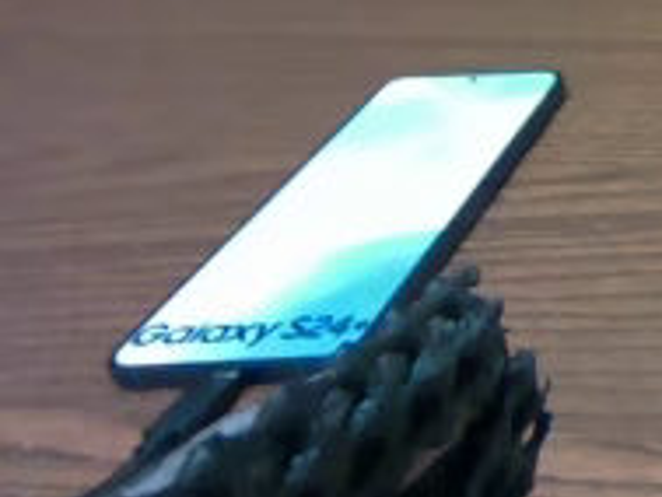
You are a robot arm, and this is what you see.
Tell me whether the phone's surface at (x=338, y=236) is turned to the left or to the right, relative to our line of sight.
to the left
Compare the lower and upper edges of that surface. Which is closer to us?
the lower edge
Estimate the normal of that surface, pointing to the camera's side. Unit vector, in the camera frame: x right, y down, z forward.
x=-0.34, y=-0.78, z=-0.52
